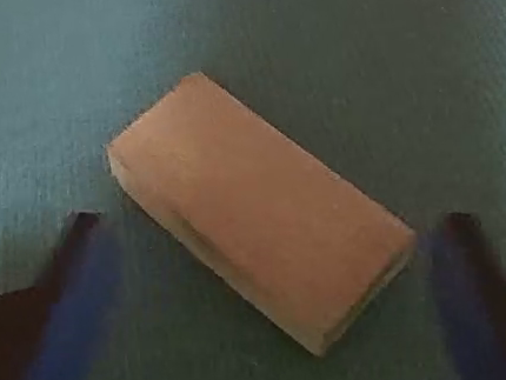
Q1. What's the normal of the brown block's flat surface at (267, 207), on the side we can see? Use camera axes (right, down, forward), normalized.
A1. (-0.10, -0.48, -0.87)

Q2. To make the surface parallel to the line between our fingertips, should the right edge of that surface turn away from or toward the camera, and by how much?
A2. turn it away from the camera by 5°

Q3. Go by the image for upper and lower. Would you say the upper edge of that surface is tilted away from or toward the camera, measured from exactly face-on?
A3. away

